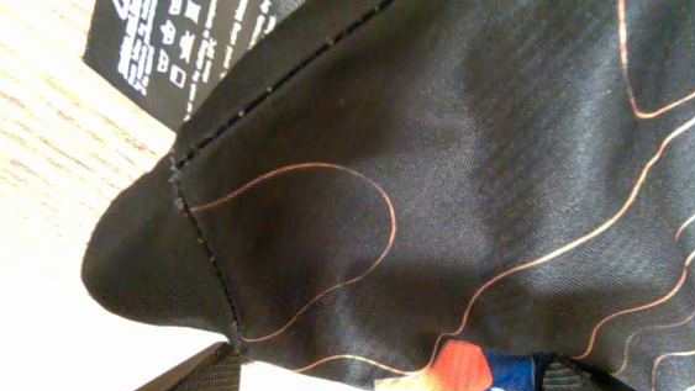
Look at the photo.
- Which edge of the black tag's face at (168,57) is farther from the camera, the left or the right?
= Left
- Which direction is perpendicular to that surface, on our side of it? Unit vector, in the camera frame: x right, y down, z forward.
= (-0.14, 0.35, -0.93)
